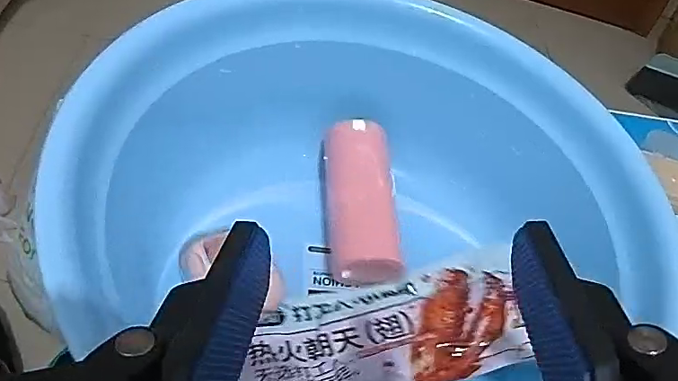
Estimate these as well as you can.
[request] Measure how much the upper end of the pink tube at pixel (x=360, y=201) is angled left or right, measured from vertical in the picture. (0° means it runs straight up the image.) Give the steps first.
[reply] Ends: upper (x=354, y=119); lower (x=367, y=283)
Result: 4° left
